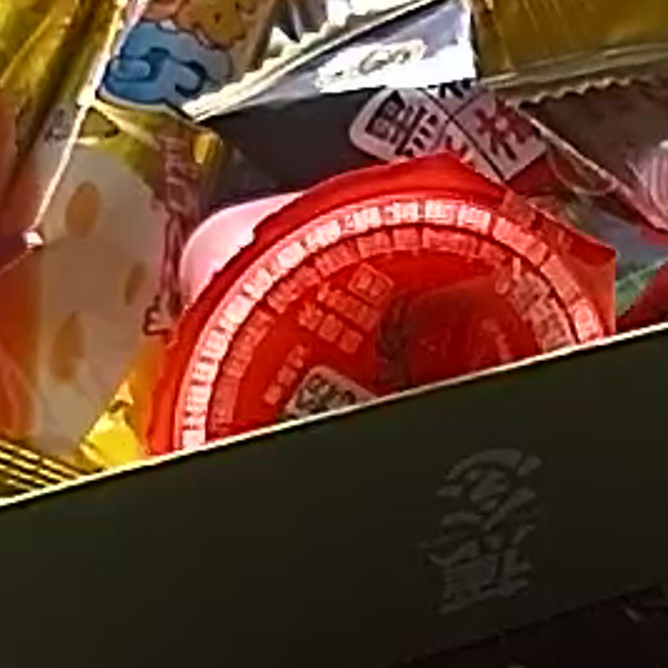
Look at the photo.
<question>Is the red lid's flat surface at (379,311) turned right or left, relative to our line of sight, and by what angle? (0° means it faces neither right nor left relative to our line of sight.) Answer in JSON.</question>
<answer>{"direction": "right", "degrees": 20}</answer>
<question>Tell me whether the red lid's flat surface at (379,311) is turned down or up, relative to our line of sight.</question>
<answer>Down.</answer>
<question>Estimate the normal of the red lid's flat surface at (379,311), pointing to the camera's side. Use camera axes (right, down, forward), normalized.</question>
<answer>[0.30, 0.25, -0.92]</answer>
